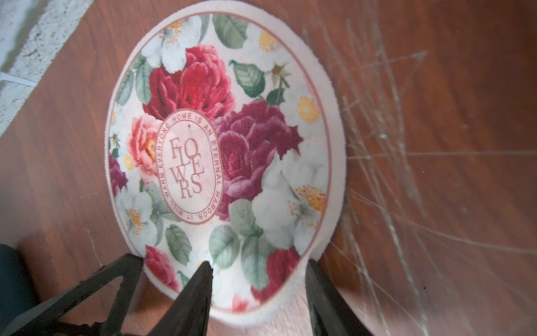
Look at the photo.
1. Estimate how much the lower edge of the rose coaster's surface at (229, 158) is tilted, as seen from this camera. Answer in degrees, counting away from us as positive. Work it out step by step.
Normal (right, down, forward): x=-0.35, y=0.10, z=-0.93
Result: 4
